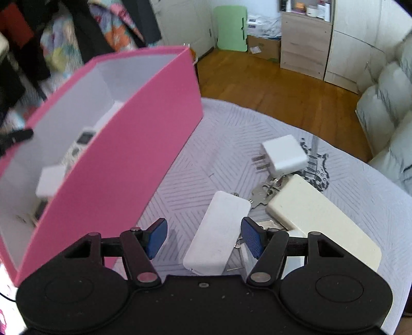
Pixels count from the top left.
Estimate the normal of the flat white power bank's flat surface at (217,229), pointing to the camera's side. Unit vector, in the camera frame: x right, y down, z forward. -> [-0.13, -0.51, -0.85]
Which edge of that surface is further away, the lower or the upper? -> Upper
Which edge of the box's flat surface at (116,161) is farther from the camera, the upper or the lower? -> Lower
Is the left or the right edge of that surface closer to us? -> Left
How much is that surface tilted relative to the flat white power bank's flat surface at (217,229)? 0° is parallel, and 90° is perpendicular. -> 88 deg
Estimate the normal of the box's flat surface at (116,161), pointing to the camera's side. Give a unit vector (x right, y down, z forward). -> [0.88, 0.30, -0.36]
